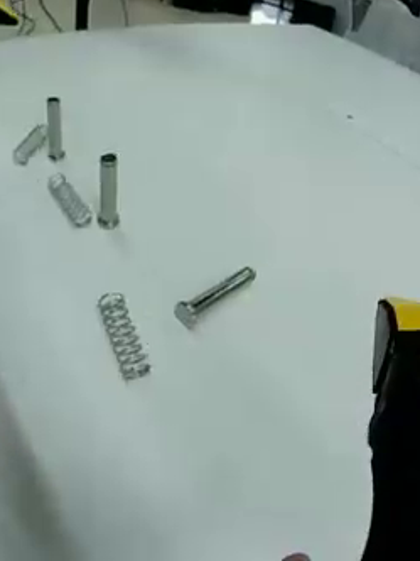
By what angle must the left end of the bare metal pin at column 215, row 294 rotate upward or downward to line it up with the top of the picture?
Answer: turn it up by 32 degrees
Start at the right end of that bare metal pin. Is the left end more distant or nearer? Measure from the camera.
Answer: nearer
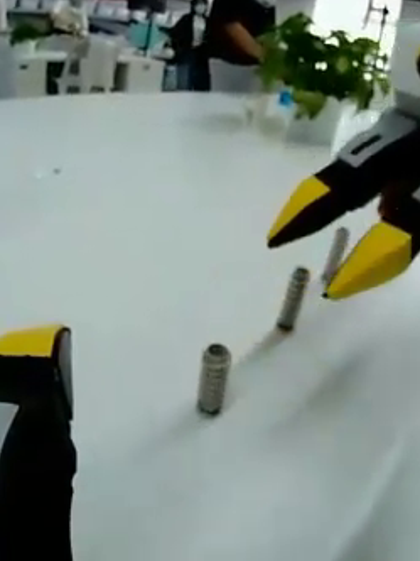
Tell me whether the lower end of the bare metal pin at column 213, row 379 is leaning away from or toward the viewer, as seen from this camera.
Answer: away
